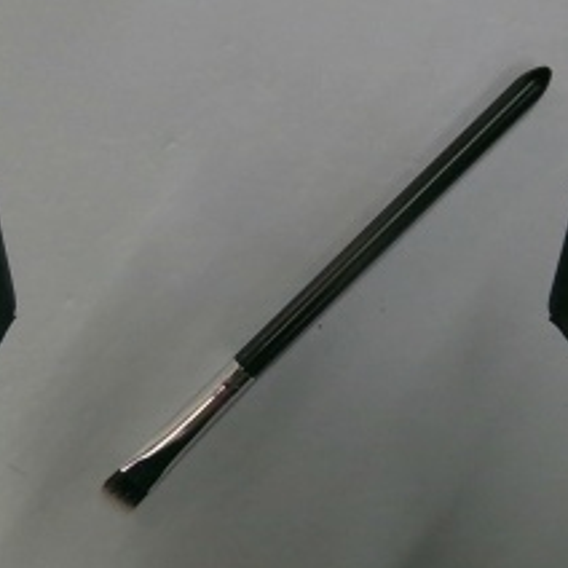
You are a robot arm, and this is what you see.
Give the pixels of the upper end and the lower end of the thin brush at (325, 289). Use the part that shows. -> (546, 66) and (115, 500)
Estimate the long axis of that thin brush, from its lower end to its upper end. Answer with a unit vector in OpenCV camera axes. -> x=0.70, y=-0.71, z=-0.03
